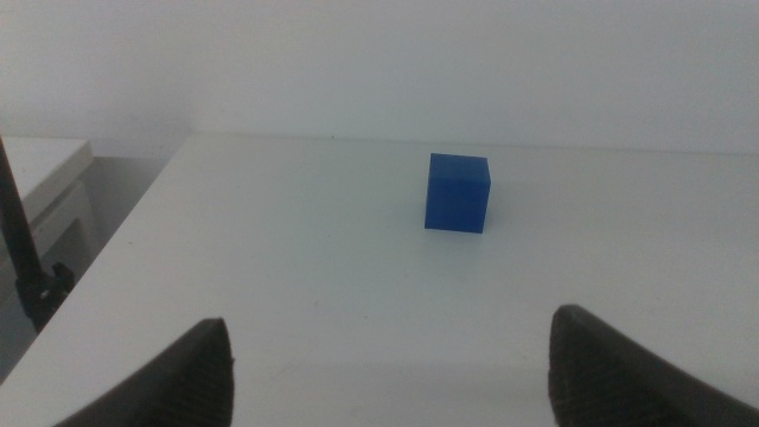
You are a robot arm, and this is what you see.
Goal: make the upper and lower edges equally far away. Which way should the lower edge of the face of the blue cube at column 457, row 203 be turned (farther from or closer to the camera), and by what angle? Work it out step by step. Normal (right, down, forward): [-0.11, 0.60, -0.79]
Result: Turn it closer to the camera by 36 degrees
